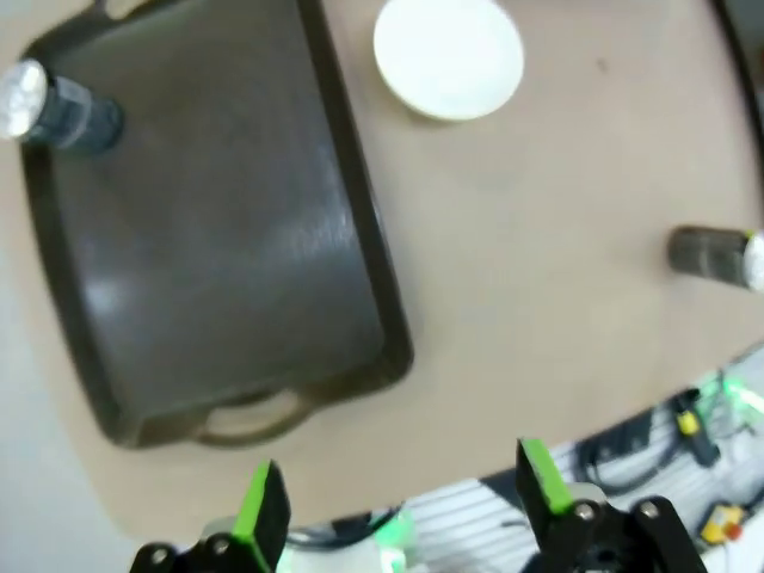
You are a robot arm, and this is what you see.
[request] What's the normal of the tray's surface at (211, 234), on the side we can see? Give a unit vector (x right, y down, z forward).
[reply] (0.12, 0.14, -0.98)
